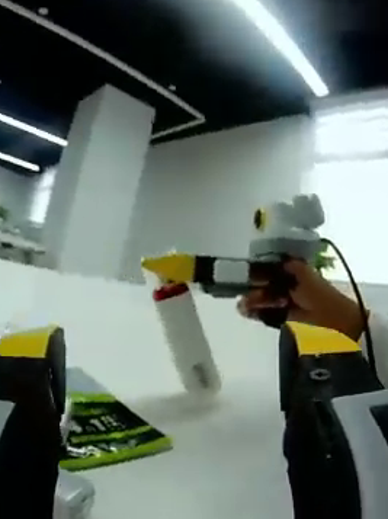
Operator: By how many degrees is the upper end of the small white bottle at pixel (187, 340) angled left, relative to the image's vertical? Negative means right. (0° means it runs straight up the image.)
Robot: 19
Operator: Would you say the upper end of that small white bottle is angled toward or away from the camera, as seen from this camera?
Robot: toward the camera
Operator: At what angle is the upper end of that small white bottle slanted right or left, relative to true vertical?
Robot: left by 28 degrees
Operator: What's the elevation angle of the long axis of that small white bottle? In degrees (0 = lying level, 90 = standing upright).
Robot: 60 degrees
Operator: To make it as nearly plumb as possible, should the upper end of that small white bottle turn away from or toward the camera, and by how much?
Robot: turn it away from the camera by 13 degrees
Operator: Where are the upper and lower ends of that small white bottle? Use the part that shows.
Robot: (168, 284) and (207, 396)
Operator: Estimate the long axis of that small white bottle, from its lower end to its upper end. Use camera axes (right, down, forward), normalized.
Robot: (-0.30, -0.94, -0.16)
